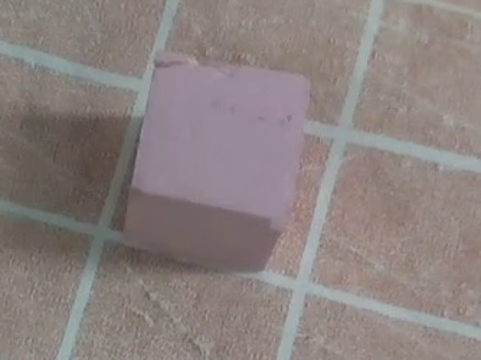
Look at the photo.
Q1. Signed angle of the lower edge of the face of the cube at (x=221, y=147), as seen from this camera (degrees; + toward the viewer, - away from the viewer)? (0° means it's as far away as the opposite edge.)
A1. 24

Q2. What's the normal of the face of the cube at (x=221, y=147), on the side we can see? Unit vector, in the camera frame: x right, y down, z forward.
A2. x=0.12, y=-0.38, z=-0.92

